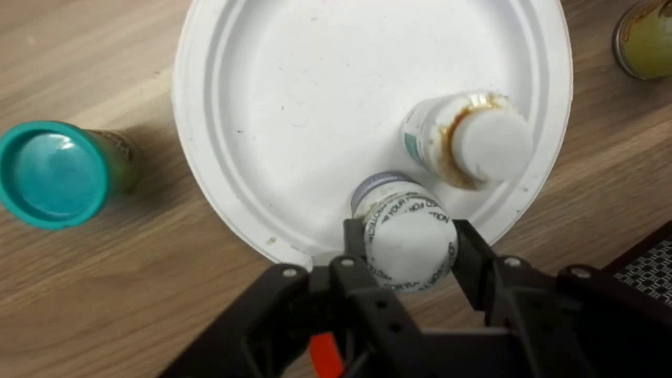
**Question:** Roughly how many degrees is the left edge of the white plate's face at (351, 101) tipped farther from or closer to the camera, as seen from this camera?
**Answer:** Closer by 5°

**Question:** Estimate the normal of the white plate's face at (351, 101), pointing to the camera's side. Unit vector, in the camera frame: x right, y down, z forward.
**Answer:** [0.05, 0.22, -0.97]

